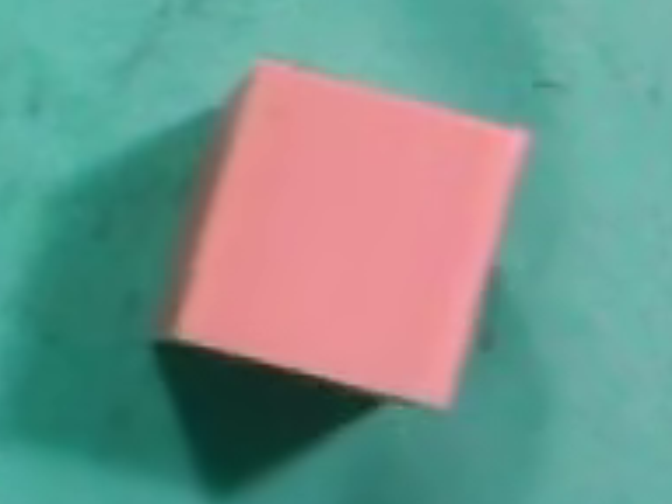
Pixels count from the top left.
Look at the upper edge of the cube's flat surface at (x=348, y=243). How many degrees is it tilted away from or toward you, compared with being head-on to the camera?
Away by 8°.
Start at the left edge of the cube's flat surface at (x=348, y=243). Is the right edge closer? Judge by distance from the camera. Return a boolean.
False
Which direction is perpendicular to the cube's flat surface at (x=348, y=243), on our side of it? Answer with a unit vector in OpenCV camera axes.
(0.18, -0.13, -0.97)
